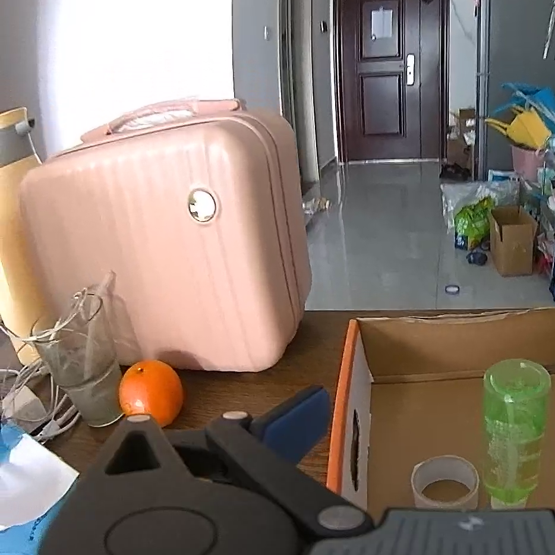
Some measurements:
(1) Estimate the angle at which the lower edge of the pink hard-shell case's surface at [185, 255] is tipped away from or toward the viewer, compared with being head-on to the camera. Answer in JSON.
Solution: {"direction": "away", "degrees": 28}
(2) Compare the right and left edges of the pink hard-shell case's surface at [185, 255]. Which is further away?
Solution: Left
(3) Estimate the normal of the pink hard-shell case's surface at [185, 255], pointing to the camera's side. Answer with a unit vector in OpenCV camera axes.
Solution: (-0.26, 0.47, -0.84)
